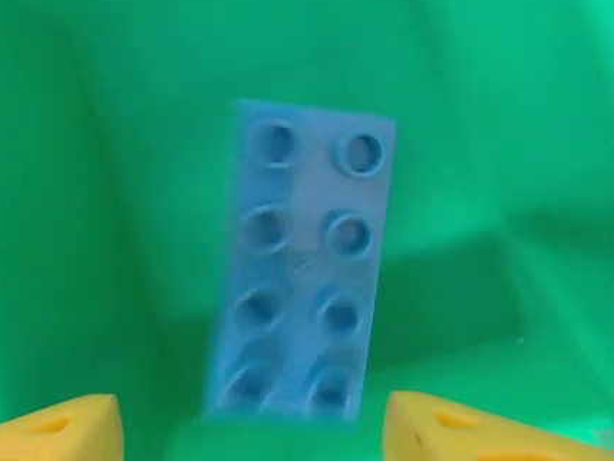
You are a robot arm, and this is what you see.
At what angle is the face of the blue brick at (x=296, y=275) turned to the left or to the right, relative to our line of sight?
to the left by 3 degrees

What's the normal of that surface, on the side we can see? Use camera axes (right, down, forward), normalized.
[-0.03, 0.02, -1.00]

